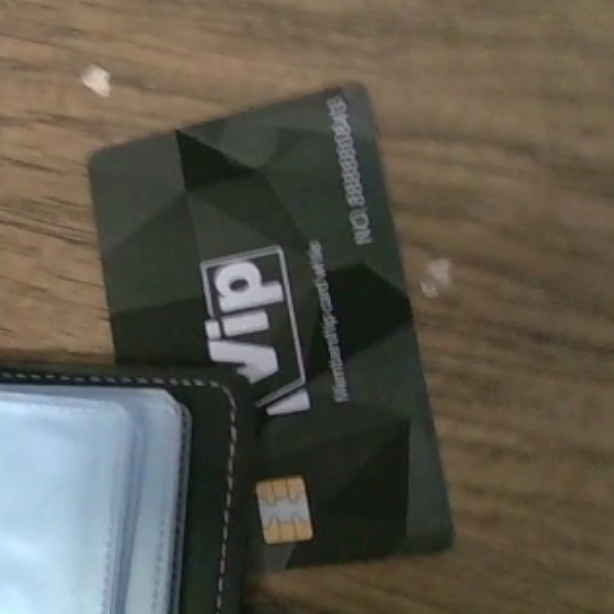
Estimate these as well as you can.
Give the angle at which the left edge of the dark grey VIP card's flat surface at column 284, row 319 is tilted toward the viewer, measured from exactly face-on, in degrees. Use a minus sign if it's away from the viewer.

-3

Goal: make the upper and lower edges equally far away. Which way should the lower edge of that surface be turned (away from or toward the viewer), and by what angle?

turn it away from the viewer by 11°

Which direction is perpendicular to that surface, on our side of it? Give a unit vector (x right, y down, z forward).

x=-0.02, y=-0.20, z=-0.98

